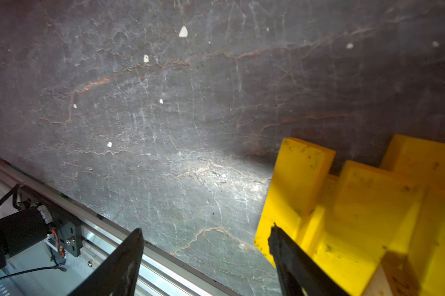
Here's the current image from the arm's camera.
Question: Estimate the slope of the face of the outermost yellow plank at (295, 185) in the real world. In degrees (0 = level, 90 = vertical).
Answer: 36°.

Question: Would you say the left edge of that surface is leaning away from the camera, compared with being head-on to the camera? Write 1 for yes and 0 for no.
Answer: 1

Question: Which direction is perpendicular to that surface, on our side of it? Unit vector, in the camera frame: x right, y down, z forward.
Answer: [-0.80, -0.03, -0.60]

